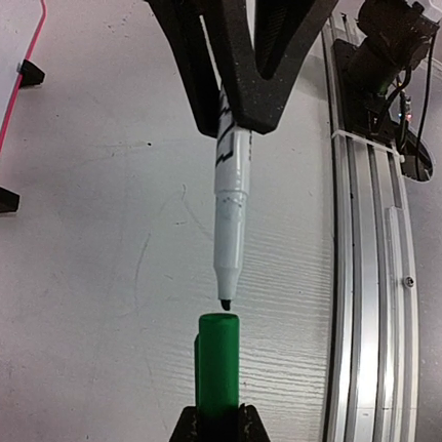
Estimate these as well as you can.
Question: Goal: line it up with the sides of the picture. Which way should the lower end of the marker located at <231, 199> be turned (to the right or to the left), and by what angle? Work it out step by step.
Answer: Ends: lower <225, 310>; upper <236, 89>
Result: Turn it 3° to the right.

